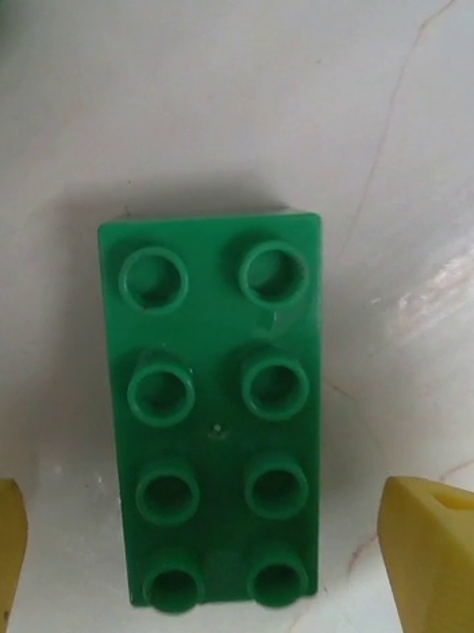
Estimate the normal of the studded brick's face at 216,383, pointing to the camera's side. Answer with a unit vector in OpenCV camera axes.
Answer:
[0.07, 0.22, -0.97]
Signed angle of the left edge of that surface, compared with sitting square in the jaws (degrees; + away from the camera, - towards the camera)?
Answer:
0
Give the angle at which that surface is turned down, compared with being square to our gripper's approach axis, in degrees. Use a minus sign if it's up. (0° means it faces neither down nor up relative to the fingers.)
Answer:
-14
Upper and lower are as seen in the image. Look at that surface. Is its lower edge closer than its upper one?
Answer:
no
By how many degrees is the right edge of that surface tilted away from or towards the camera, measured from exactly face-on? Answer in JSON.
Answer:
{"direction": "away", "degrees": 2}
